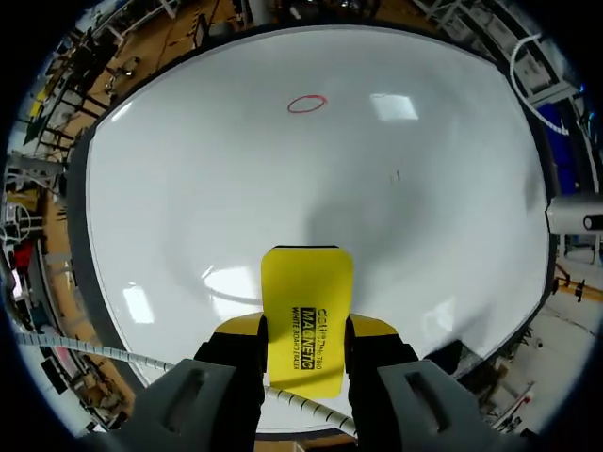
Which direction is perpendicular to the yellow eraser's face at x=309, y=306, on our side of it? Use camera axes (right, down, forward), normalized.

x=-0.05, y=-0.10, z=-0.99

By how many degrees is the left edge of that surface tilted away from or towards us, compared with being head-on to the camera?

away by 1°

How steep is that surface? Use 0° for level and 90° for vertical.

7°

